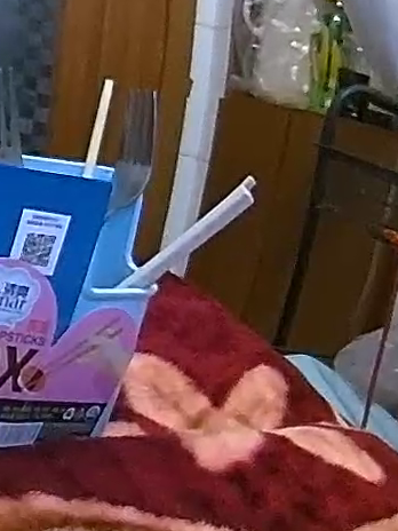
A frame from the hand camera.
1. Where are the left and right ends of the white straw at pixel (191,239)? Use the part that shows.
(121,293) and (258,185)
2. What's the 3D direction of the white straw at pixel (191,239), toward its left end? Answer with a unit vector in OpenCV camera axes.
[-0.80, 0.55, 0.23]
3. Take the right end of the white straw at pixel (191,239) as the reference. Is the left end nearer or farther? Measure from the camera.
farther
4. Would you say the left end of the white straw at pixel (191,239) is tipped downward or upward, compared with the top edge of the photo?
downward
